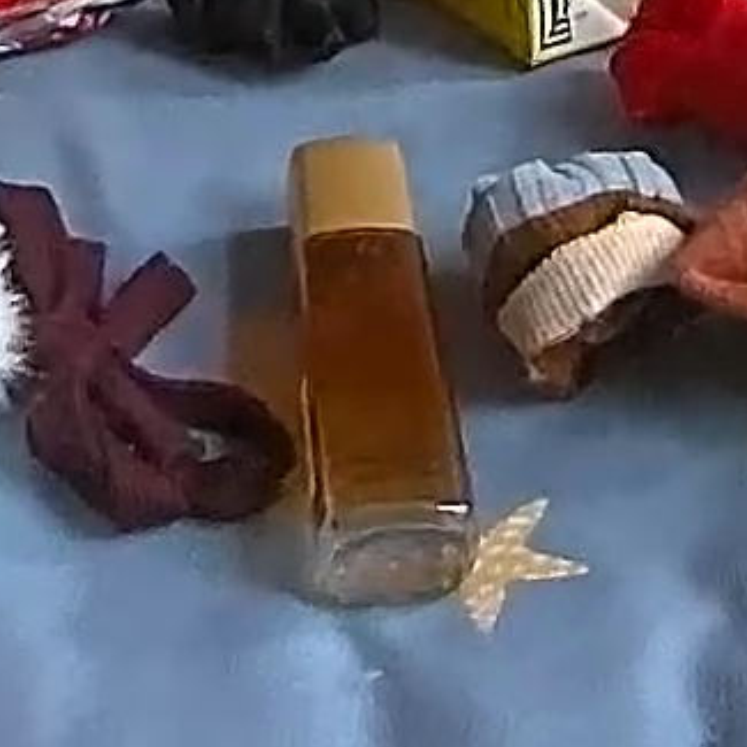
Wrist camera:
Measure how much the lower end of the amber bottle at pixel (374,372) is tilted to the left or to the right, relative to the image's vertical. 8° to the right.
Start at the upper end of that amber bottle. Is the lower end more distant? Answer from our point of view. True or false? False.
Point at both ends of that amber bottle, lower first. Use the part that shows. (407,606) and (343,136)
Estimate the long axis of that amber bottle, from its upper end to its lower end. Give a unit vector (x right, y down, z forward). (0.10, 0.77, -0.63)
